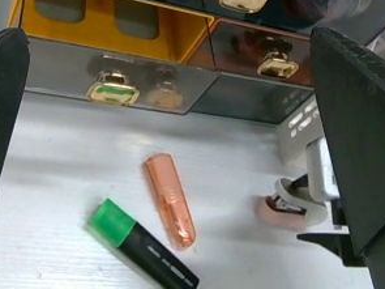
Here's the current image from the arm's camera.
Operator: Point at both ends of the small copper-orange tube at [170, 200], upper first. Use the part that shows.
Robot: [154, 155] and [186, 247]
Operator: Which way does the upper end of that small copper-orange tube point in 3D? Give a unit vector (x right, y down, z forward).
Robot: x=-0.36, y=-0.90, z=0.25
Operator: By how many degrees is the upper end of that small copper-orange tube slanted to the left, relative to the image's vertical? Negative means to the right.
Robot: 19
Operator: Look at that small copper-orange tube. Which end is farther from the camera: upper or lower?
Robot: the upper end
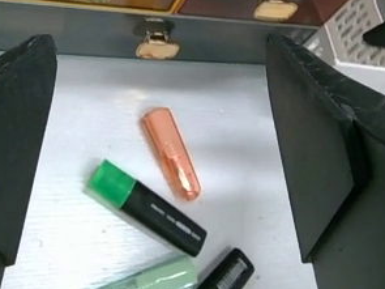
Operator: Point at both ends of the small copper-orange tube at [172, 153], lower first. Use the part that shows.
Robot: [192, 200] and [153, 109]
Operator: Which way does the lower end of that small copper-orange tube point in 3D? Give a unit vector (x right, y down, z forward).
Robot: x=0.41, y=0.90, z=-0.15
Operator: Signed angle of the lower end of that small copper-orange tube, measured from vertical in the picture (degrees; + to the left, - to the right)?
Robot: -23
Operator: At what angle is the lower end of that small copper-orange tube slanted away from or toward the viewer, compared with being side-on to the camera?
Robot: toward the viewer by 9 deg
